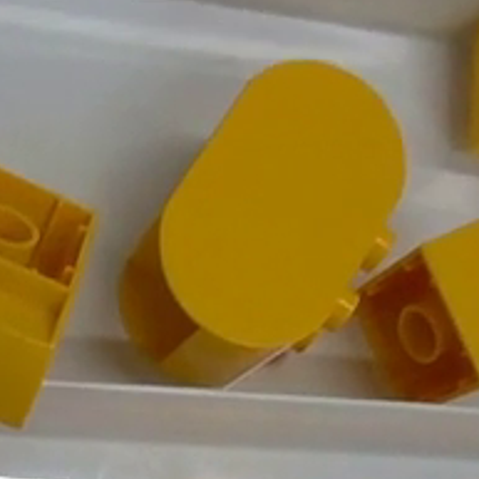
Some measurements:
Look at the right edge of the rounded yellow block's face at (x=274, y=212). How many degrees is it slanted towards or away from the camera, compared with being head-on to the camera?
23° away
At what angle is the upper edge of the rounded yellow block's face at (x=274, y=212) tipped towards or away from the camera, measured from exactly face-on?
24° away
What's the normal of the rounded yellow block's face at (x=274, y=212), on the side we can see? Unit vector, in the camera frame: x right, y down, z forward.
[0.34, -0.35, -0.87]
